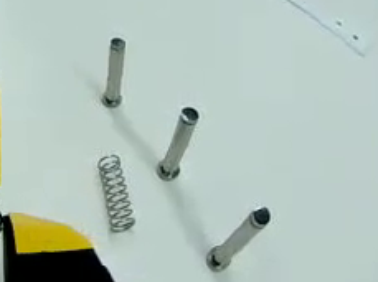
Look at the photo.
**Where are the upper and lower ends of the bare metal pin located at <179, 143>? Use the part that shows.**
<192, 107> and <164, 179>

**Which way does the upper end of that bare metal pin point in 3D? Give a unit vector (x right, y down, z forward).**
x=0.25, y=-0.62, z=-0.74

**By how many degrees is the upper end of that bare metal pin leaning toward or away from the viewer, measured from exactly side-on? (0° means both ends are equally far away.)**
49 deg toward

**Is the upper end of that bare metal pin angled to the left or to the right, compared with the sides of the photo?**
Right

